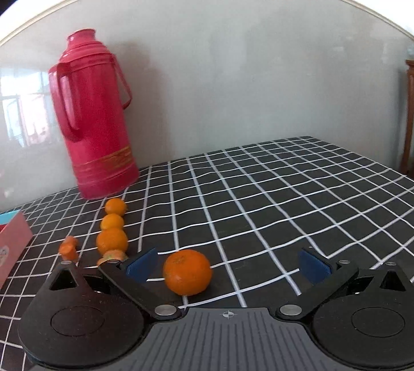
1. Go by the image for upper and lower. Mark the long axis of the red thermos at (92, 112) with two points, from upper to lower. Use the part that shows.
(85, 28) and (111, 195)
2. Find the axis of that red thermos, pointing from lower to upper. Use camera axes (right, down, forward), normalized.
(-0.11, -0.91, -0.41)
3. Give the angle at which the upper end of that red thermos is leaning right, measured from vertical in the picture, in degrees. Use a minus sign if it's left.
-9
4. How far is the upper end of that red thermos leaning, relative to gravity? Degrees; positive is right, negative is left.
3
